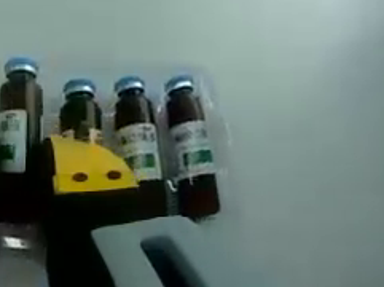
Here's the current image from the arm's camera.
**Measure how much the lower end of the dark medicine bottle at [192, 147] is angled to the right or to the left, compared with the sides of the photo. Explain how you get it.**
Ends: lower [203, 218]; upper [176, 77]
Result: 11 degrees to the right

